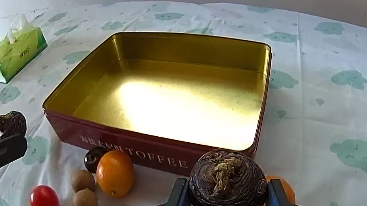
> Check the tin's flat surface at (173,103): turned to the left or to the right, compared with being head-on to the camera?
left
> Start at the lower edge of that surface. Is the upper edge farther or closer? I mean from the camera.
farther
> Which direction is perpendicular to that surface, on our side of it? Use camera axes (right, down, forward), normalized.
(-0.11, -0.73, -0.67)
